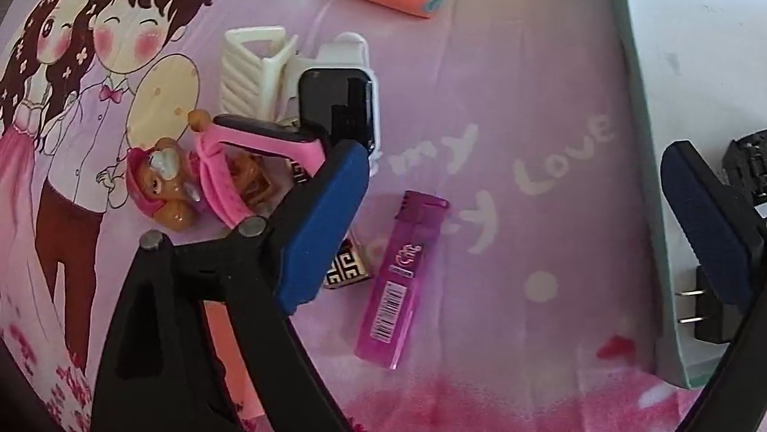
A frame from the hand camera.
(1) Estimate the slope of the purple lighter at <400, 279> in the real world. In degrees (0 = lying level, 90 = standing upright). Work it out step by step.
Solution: Ends: upper <426, 193>; lower <376, 364>
Axis, lower to upper (right, down, forward): x=0.33, y=-0.94, z=0.10
Up: x=-0.19, y=-0.15, z=-0.97
Result: 1 degree
